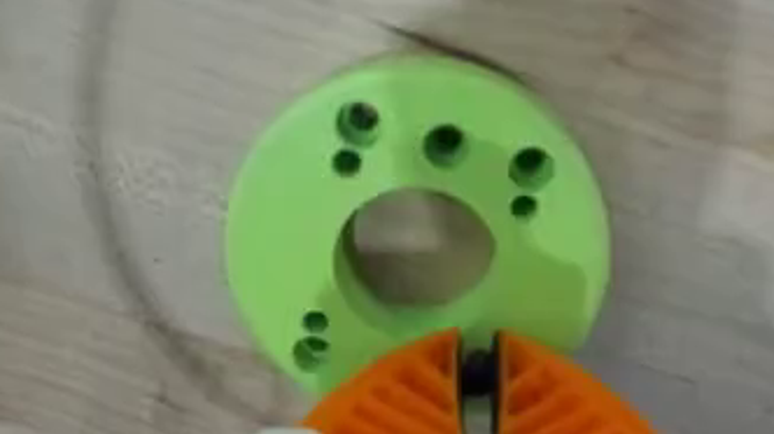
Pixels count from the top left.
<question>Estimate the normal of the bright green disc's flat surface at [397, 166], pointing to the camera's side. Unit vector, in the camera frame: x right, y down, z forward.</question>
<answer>(-0.09, 0.31, -0.95)</answer>
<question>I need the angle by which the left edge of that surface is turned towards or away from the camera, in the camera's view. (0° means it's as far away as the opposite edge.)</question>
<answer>5° away.</answer>
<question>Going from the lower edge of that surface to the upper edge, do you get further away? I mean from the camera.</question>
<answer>No.</answer>
